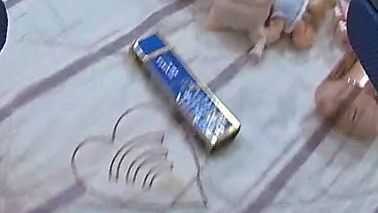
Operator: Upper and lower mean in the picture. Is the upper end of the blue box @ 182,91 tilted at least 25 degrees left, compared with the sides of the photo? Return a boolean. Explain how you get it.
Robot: Ends: upper 140,36; lower 226,145
Result: true
